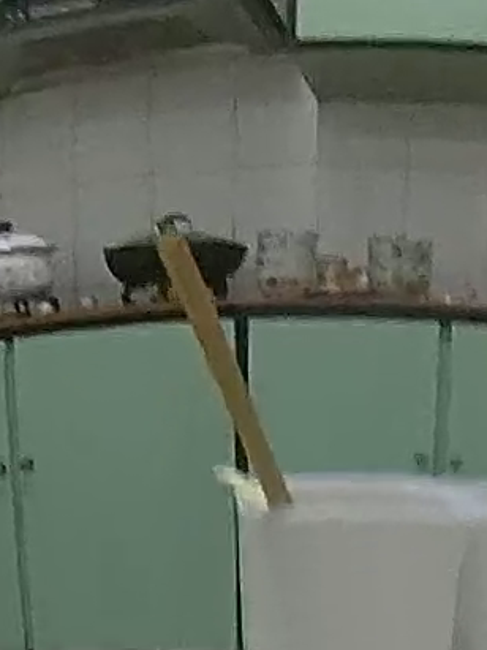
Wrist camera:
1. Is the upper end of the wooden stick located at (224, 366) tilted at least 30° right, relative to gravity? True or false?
False.
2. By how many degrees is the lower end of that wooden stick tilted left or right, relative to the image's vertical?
Right by 23°.
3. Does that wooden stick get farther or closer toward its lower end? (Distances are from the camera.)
Farther.
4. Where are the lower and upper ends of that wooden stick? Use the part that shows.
(281, 507) and (164, 229)
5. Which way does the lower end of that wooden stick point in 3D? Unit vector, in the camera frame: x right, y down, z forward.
[0.33, 0.89, 0.33]
